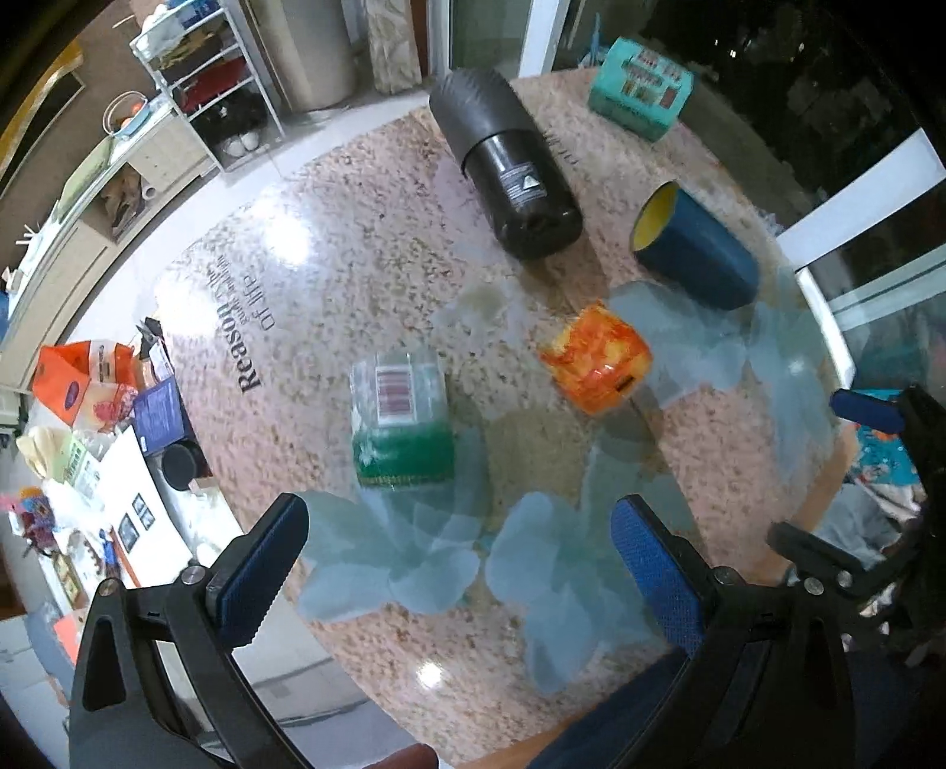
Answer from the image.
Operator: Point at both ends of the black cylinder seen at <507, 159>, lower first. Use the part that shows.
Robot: <553, 254> and <453, 70>
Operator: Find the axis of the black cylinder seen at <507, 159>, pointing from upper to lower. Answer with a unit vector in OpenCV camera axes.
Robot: x=0.34, y=0.94, z=-0.01
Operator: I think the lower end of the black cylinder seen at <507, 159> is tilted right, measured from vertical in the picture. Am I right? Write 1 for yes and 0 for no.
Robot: 1
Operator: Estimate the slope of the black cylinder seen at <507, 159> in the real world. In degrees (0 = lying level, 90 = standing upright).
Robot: 6 degrees
